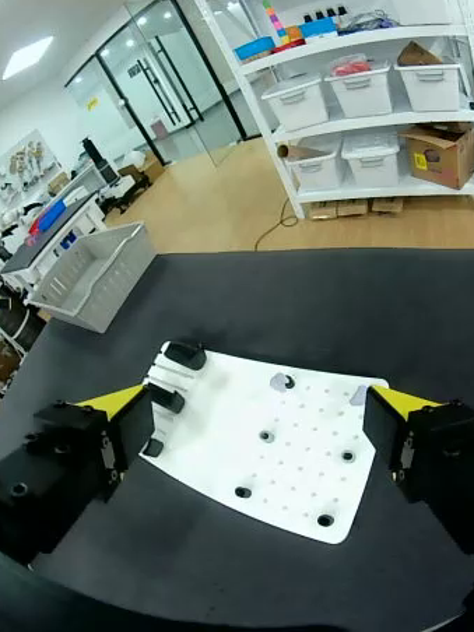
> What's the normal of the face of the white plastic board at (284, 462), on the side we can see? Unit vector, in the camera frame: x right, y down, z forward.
[-0.45, -0.57, -0.69]
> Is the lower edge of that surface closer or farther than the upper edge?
Closer
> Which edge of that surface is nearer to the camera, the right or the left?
The right edge
